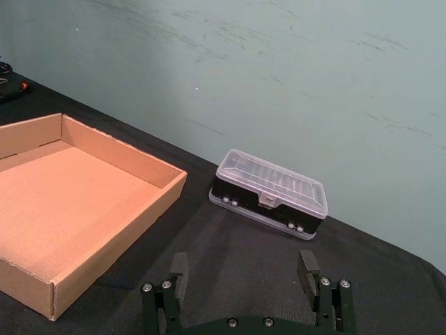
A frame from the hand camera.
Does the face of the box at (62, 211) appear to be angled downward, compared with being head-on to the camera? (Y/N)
N
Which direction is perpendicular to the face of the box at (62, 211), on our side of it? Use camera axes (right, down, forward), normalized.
(0.31, -0.84, -0.45)
